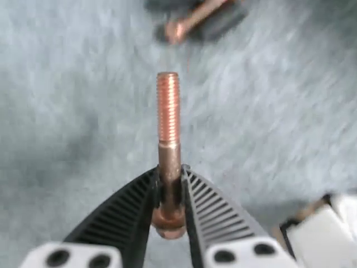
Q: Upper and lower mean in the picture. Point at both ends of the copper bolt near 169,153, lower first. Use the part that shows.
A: 172,238 and 167,72
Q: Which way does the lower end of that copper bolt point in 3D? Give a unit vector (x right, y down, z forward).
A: [0.02, 0.98, 0.21]
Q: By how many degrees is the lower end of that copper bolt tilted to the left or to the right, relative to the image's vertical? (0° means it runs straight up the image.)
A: right by 2°
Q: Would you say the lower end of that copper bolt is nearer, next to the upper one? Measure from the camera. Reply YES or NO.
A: NO
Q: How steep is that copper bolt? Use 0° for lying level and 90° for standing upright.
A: 9°
